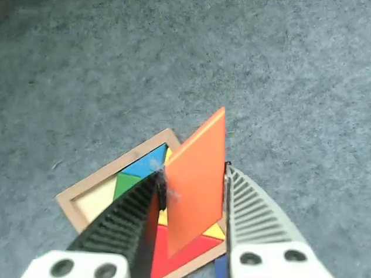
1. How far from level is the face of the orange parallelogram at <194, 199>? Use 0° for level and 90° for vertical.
28°
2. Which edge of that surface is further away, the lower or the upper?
lower
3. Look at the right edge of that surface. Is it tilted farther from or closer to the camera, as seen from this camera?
closer
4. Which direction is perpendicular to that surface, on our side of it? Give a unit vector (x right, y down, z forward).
x=-0.31, y=0.41, z=-0.86
